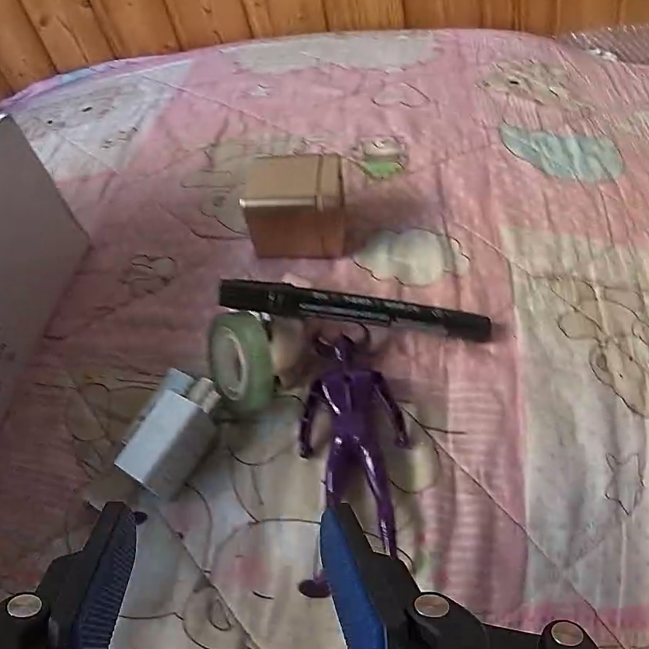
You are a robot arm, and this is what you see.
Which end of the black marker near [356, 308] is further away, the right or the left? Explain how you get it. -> Ends: right [492, 328]; left [218, 293]
Axis, left to right (right, down, forward): [0.99, 0.11, 0.13]
Result: right
